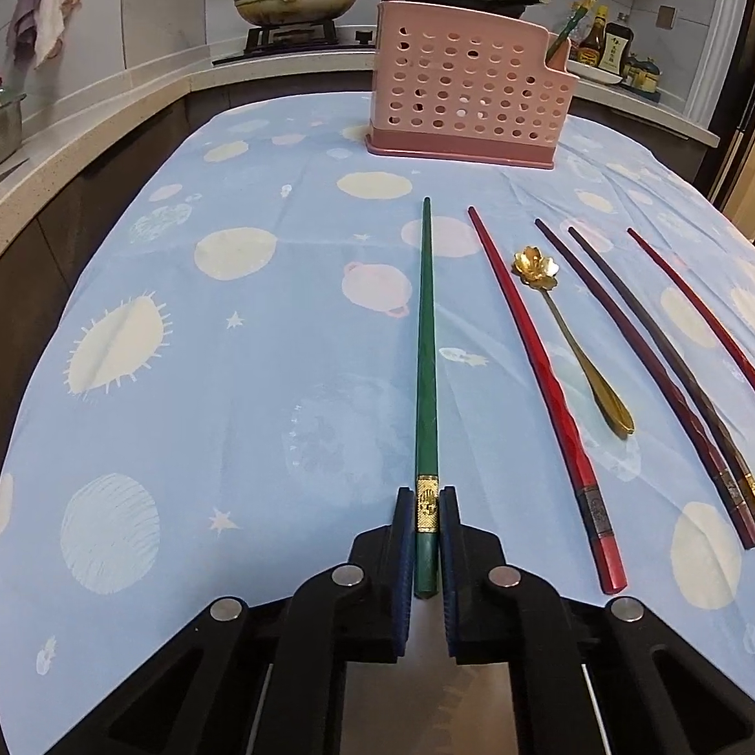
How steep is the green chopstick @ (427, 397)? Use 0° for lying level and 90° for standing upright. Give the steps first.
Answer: Ends: lower (427, 598); upper (426, 197)
Axis, upper to lower (right, down, forward): (-0.07, 0.78, -0.62)
Up: (0.02, -0.62, -0.79)
Result: 0°.
